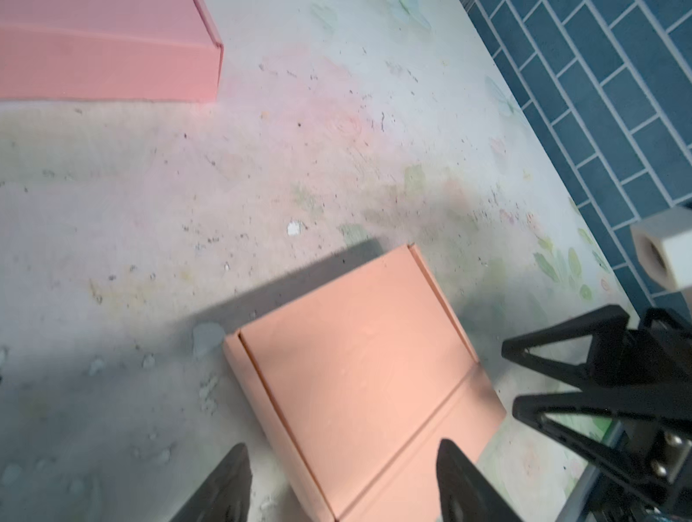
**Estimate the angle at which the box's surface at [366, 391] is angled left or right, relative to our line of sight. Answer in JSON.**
{"direction": "right", "degrees": 31}

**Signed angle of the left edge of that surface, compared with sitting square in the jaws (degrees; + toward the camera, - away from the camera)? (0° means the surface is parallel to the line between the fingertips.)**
26

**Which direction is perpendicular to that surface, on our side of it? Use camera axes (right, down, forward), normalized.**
x=0.45, y=-0.41, z=-0.79

